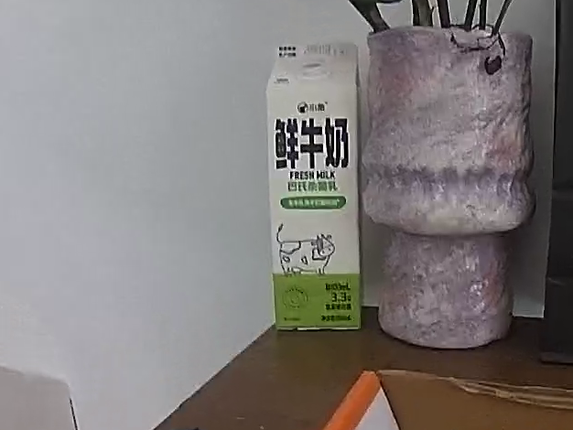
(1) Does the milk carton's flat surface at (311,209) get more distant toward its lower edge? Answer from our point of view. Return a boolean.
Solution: true
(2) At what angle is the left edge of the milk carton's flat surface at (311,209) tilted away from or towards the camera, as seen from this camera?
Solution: away by 7°
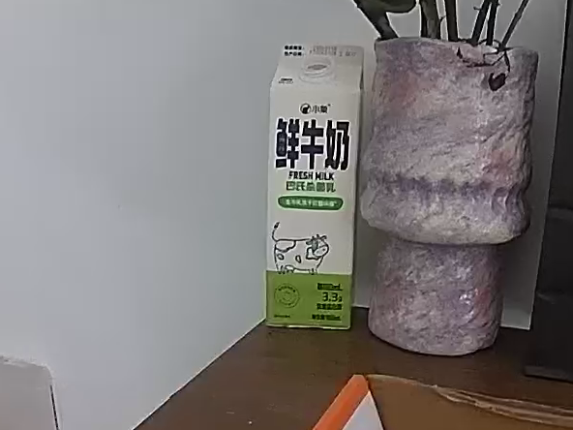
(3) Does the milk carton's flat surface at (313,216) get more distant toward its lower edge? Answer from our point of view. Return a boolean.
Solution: true
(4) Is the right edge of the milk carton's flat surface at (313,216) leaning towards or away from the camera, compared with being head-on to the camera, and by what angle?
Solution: towards by 7°
